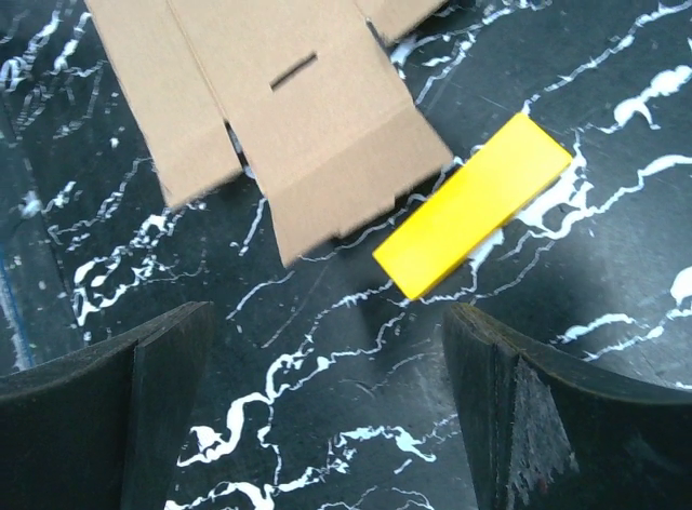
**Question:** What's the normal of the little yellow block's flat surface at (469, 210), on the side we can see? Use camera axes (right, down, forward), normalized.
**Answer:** (-0.42, -0.03, -0.91)

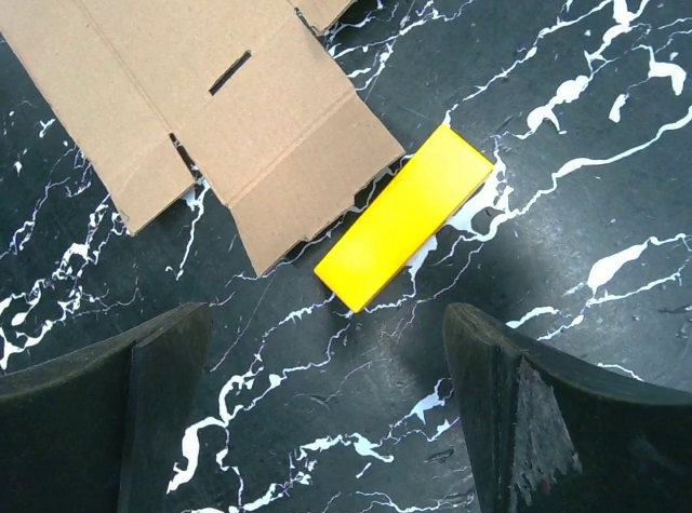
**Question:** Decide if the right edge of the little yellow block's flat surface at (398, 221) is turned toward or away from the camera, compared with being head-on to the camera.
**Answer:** Toward the camera

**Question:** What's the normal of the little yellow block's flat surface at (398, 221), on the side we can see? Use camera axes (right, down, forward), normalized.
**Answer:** (-0.28, 0.04, -0.96)

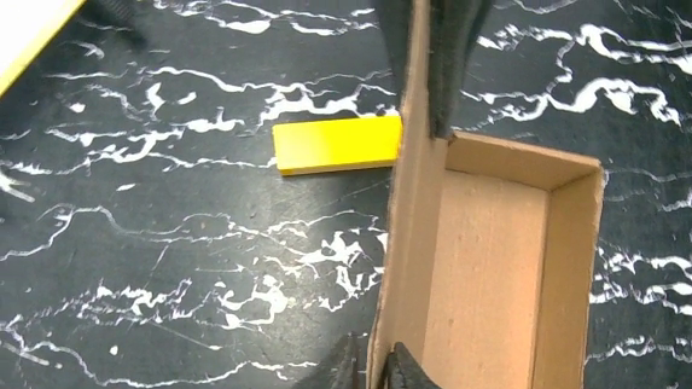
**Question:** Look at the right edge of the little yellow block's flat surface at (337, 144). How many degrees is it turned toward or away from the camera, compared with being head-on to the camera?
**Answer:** 0 degrees

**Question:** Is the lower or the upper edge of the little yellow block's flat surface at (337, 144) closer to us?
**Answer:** The lower edge

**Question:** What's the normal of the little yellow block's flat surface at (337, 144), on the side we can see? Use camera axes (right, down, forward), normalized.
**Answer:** (0.02, -0.25, -0.97)

